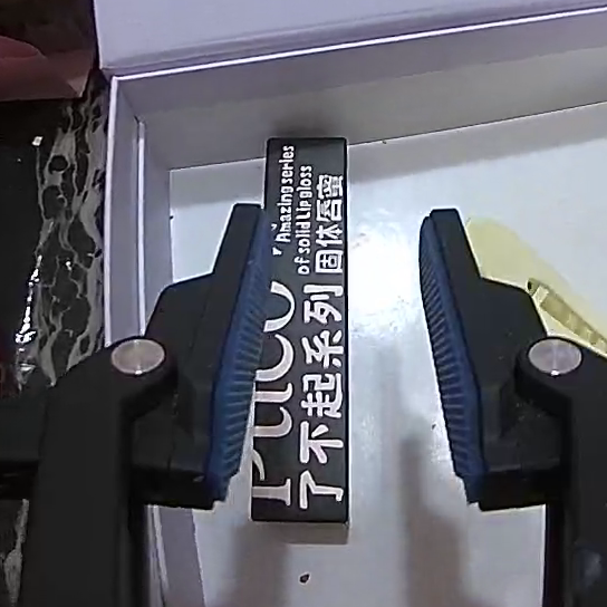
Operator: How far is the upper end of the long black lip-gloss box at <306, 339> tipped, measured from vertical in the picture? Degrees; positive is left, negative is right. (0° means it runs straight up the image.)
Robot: -3
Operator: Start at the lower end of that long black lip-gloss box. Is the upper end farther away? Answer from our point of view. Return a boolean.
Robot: true
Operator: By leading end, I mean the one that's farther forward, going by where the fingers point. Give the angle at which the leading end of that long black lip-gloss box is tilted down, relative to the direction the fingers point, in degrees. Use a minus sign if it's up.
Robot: -38
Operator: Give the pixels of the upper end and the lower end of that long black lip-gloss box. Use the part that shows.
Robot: <316, 137> and <297, 537>
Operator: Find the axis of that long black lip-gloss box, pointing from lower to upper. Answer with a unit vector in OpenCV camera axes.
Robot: [0.05, -0.96, 0.27]
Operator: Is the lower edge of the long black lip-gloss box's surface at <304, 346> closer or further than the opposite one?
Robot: closer
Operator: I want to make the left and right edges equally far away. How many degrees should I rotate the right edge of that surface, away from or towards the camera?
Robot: turn it 4° away from the camera
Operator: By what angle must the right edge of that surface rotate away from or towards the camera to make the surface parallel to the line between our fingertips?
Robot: turn it 2° away from the camera
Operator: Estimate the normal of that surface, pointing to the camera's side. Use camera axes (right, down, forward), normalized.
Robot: [-0.06, -0.27, -0.96]
